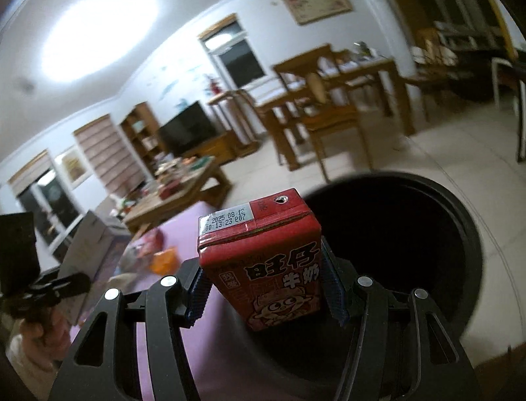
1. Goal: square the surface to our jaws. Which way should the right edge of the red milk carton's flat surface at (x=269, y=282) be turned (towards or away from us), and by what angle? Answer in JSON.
{"turn": "towards", "degrees": 11}
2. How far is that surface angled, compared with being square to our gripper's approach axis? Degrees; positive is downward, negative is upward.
14
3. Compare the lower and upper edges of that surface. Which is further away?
Lower.
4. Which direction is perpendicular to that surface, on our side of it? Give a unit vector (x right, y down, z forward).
x=0.19, y=0.50, z=-0.85
